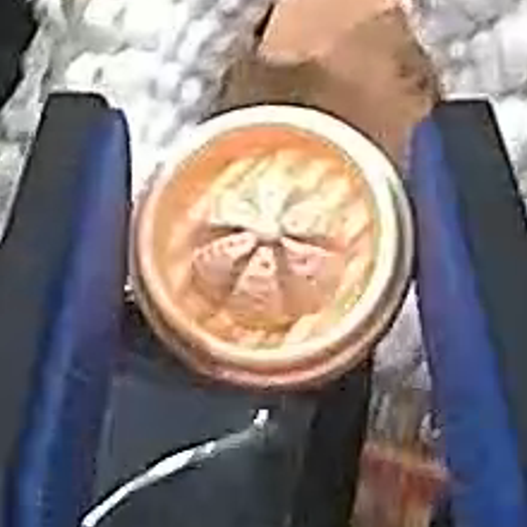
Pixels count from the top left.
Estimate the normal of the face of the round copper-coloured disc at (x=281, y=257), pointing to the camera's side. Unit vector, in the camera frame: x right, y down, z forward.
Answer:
(-0.11, -0.14, -0.98)
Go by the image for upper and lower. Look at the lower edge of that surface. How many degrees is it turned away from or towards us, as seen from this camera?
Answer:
Towards us by 9°
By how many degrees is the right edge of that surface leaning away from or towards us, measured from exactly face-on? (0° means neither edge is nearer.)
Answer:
Towards us by 6°
